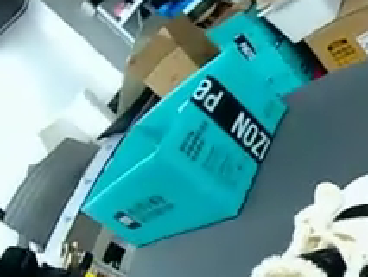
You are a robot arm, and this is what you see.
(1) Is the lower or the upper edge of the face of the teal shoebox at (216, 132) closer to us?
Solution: Lower
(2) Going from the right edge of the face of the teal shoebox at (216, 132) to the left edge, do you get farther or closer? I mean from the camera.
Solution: Closer
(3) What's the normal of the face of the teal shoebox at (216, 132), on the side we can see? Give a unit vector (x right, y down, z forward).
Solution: [0.52, -0.31, -0.80]
